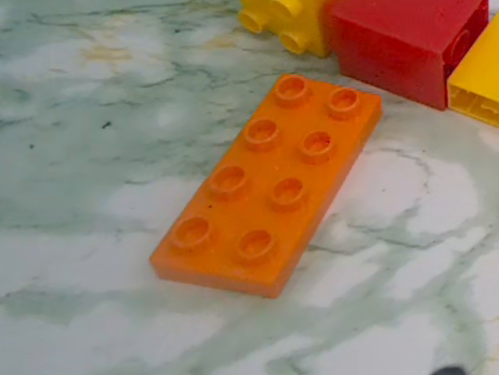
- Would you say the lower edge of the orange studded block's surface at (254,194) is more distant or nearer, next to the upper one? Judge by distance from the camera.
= nearer
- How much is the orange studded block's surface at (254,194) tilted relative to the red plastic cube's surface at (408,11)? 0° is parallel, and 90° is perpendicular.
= 1 degree
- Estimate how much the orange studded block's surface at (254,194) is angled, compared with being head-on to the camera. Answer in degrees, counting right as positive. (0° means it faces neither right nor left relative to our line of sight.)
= -15
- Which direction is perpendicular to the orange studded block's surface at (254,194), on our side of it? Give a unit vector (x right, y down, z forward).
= (-0.22, -0.53, -0.82)
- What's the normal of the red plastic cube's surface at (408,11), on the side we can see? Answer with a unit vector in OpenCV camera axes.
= (-0.23, -0.53, -0.82)
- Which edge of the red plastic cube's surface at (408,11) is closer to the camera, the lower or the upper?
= lower
